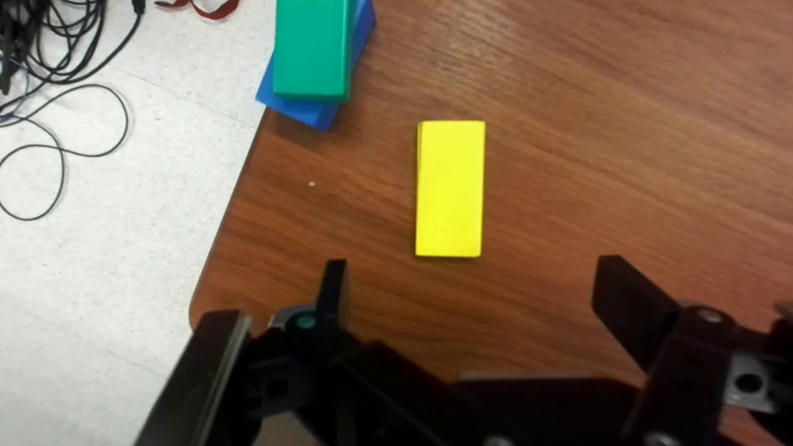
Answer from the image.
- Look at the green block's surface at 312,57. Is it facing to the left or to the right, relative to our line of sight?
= Left.
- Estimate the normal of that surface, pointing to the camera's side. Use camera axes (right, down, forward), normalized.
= x=-0.09, y=0.11, z=-0.99
